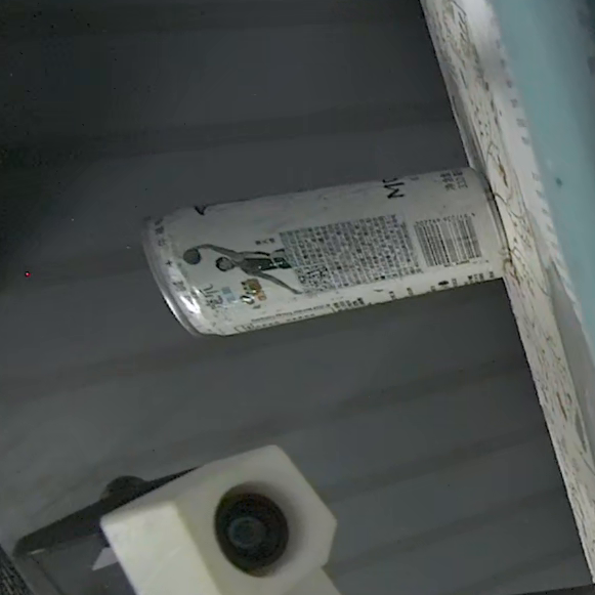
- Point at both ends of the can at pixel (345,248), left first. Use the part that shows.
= (160,289) and (497,214)
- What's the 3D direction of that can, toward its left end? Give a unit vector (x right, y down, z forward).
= (-0.94, 0.33, 0.12)
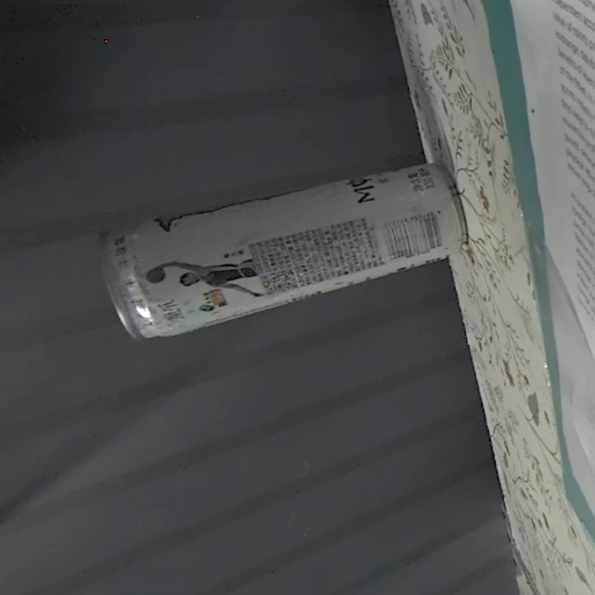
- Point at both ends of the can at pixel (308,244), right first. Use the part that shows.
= (458,203) and (111,297)
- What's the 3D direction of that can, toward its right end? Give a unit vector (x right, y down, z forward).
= (0.95, -0.32, -0.04)
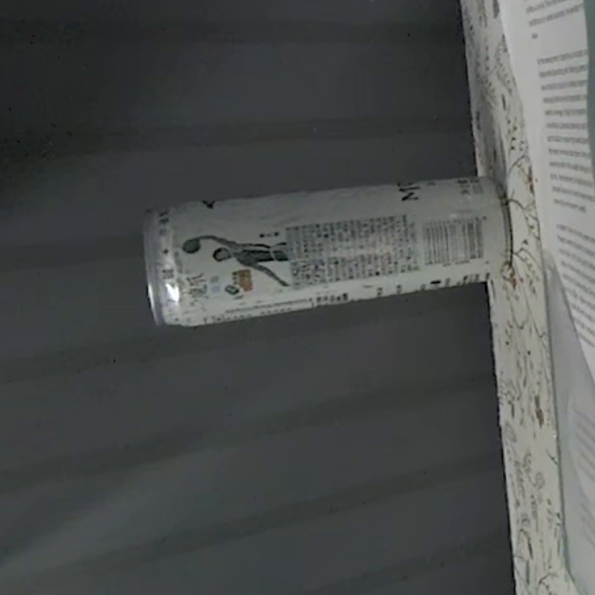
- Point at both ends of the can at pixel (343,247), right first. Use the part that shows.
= (505,223) and (146,276)
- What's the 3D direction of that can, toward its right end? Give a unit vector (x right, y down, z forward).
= (0.99, -0.16, 0.01)
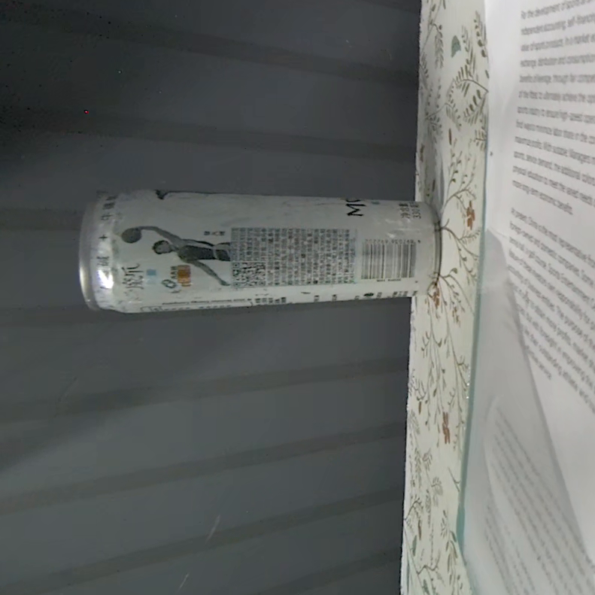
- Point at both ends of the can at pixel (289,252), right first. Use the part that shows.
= (439,250) and (79,254)
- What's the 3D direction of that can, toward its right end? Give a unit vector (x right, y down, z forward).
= (1.00, -0.03, 0.00)
